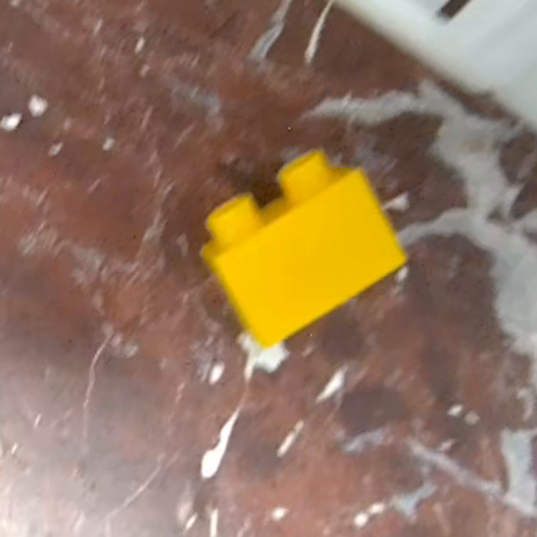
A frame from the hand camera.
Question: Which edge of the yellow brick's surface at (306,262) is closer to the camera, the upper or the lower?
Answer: the upper edge

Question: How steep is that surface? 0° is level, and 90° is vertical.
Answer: 0°

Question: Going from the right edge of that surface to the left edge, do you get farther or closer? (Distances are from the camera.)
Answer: closer

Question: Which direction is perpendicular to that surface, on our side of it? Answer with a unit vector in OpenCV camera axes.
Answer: x=0.25, y=0.15, z=-0.96

